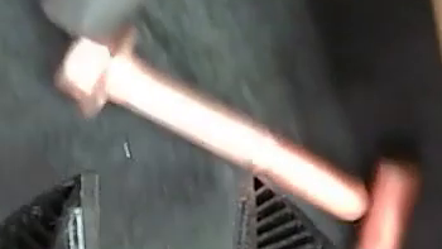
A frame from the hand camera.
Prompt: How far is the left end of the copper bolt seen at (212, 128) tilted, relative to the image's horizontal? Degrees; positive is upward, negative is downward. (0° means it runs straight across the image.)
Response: 28

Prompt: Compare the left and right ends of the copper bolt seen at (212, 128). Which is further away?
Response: right

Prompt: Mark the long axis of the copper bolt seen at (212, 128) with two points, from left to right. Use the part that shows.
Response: (67, 51) and (366, 209)

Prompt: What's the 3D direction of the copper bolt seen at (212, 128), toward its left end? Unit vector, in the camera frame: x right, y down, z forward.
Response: [-0.85, -0.45, -0.27]

